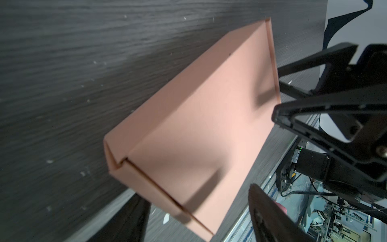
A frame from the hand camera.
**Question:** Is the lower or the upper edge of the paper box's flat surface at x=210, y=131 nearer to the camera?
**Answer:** the upper edge

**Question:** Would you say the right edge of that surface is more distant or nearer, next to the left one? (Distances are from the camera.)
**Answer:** more distant

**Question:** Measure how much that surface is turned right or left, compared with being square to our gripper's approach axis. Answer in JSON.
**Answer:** {"direction": "right", "degrees": 39}

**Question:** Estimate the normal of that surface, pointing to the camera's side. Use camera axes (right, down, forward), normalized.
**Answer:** [0.60, 0.16, -0.78]

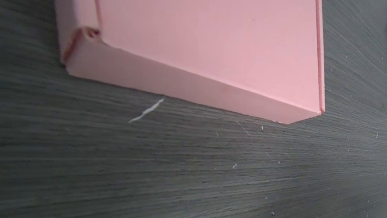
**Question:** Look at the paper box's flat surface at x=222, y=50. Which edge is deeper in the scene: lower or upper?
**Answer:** the upper edge

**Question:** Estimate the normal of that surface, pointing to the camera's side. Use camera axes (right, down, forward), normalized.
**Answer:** [0.46, -0.20, -0.86]

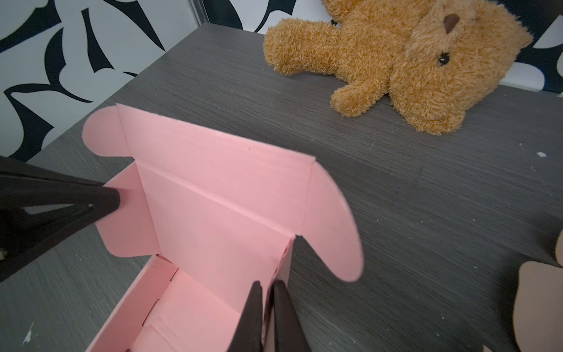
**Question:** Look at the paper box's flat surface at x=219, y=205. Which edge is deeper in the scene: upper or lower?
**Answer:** the lower edge

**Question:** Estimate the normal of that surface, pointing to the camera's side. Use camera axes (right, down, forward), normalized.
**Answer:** [-0.46, 0.37, -0.81]

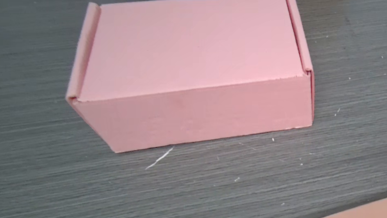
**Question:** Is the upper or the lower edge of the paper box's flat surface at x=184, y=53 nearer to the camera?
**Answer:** the lower edge

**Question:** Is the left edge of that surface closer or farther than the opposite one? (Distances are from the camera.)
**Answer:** farther

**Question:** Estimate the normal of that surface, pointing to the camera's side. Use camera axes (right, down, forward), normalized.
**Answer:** [-0.30, -0.73, -0.62]

